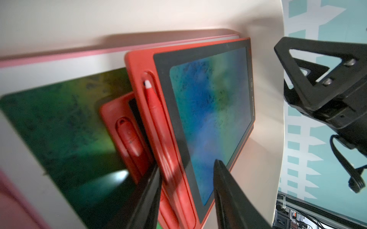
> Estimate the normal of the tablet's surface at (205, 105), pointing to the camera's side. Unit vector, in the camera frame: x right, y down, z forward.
x=0.74, y=0.06, z=-0.67
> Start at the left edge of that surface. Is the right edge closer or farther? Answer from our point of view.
farther
